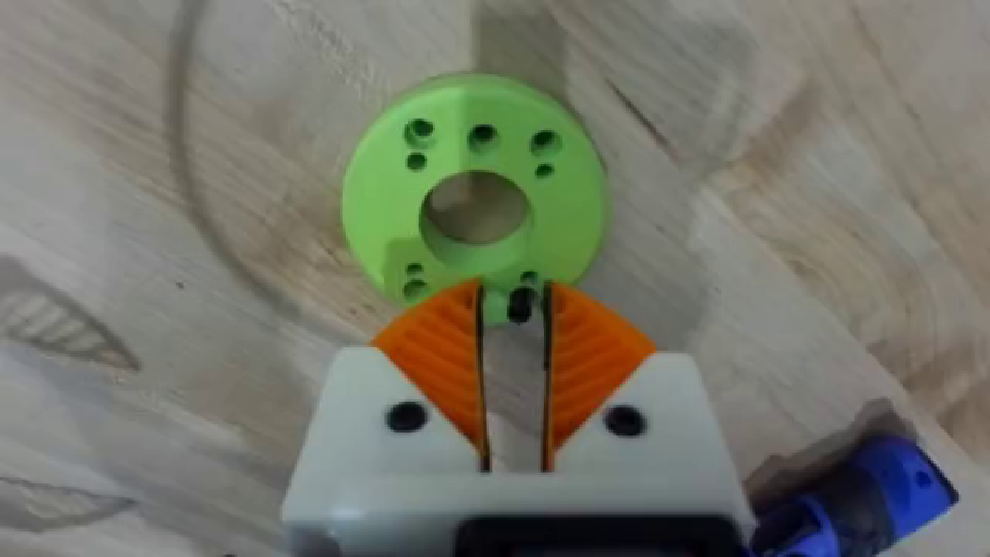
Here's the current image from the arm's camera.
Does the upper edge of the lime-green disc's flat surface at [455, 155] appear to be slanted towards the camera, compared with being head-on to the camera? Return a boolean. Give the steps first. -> Normal (right, down, forward): (0.02, 0.54, -0.84)
Result: true
